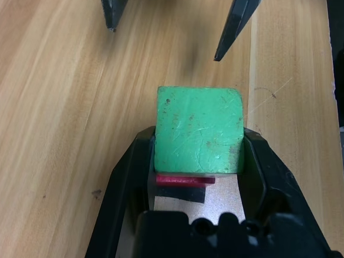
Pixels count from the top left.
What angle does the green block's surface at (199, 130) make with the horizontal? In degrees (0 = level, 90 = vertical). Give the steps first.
Normal (right, down, forward): x=-0.03, y=-0.25, z=-0.97
Up: x=0.06, y=-0.31, z=-0.95
Result: 6 degrees
